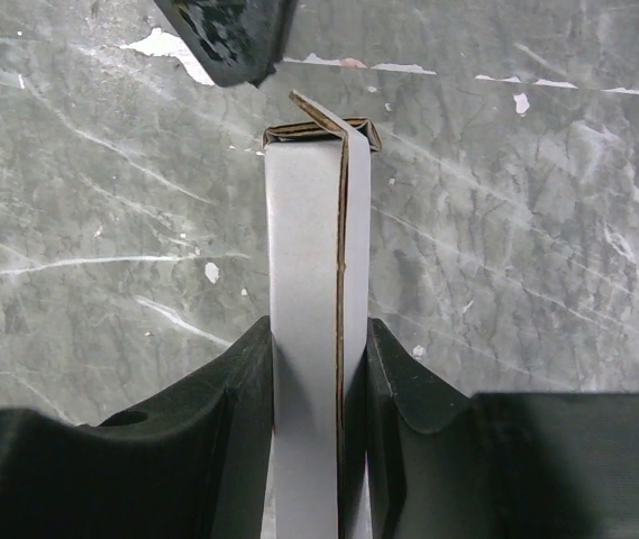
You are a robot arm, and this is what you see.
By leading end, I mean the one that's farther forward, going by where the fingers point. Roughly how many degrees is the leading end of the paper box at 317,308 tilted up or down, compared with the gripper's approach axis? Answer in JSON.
{"direction": "up", "degrees": 47}
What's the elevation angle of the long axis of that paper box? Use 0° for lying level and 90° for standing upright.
6 degrees.
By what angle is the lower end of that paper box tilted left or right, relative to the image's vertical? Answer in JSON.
{"direction": "left", "degrees": 1}
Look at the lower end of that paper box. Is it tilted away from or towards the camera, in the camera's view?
Away.
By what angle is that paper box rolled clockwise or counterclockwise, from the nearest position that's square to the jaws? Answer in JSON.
{"direction": "clockwise", "degrees": 2}
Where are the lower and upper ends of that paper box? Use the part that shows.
313,538 and 320,93
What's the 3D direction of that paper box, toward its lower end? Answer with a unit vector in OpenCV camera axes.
[-0.02, 0.99, 0.12]
